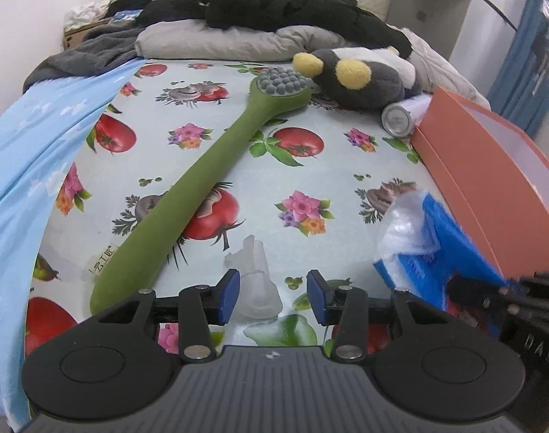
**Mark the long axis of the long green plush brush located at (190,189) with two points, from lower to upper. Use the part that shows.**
(100,319) and (299,71)

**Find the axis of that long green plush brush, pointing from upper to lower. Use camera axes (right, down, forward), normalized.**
[-0.33, 0.70, -0.63]

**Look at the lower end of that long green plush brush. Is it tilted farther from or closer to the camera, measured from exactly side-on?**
closer

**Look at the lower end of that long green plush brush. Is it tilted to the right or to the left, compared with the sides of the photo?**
left

